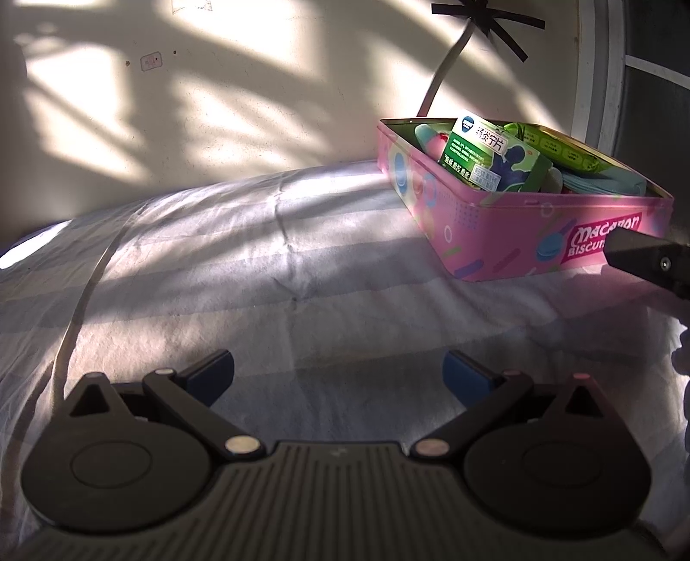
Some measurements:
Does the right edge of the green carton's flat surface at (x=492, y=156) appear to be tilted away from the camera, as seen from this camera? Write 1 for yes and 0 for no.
0
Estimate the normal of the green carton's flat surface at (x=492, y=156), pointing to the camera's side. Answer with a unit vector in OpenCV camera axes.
(-0.90, -0.04, -0.44)
